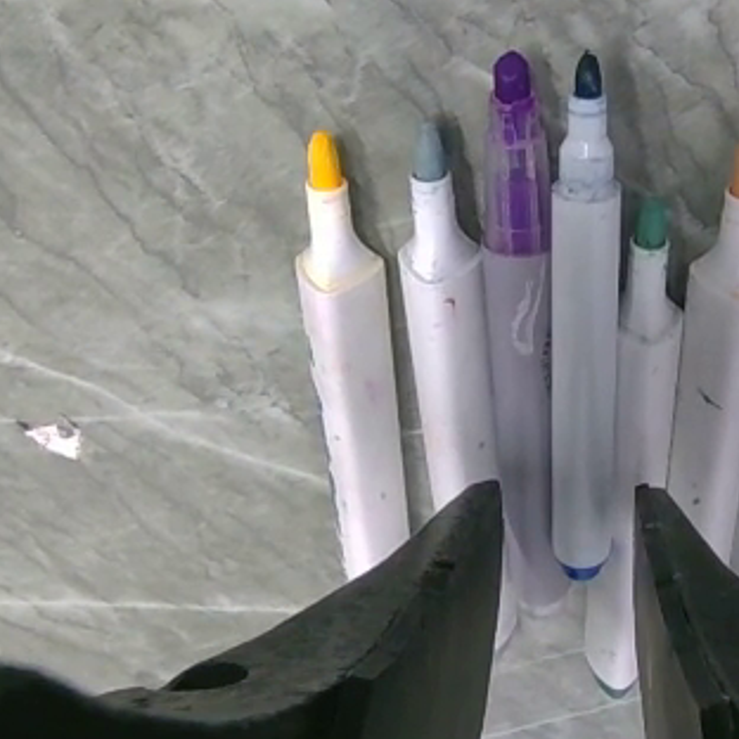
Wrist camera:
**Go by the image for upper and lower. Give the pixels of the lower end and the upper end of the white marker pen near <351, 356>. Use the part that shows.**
<381, 572> and <322, 133>

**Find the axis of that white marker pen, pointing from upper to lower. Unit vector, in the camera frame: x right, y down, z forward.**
[0.10, 0.82, 0.57]

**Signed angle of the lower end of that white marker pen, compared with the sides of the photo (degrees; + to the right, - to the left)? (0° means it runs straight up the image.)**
8

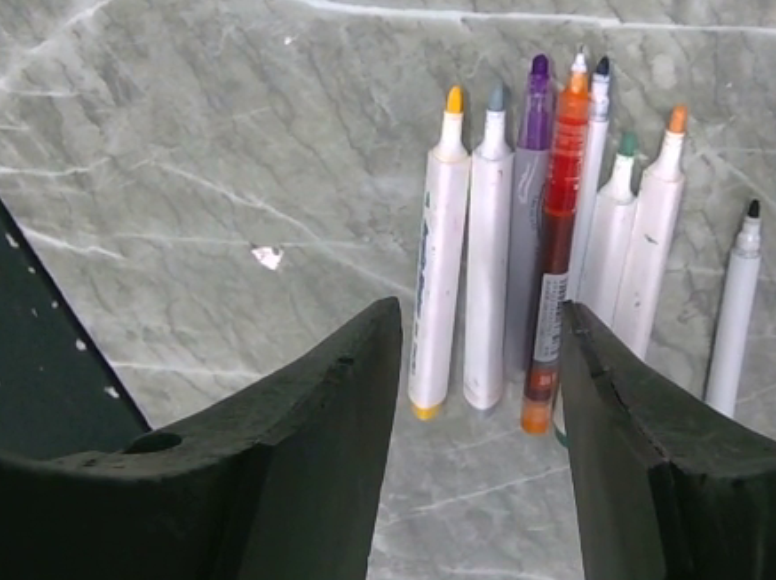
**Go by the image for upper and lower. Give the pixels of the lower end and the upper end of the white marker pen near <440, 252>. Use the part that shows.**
<424, 419> and <455, 87>

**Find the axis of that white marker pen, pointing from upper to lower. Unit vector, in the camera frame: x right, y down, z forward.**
[-0.05, 0.88, 0.48]

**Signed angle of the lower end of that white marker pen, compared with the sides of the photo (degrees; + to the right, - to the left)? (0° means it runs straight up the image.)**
-5

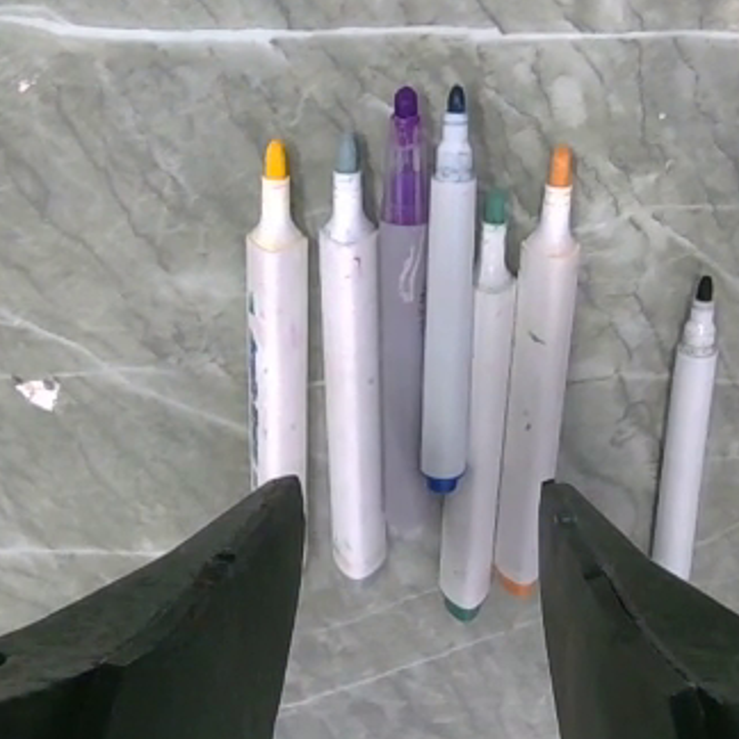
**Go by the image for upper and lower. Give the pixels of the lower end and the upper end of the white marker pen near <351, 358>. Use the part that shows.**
<360, 578> and <343, 135>

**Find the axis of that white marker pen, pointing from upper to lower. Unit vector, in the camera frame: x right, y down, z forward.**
[0.02, 0.88, 0.47]

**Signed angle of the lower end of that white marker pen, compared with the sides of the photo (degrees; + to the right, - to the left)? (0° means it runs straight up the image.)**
2

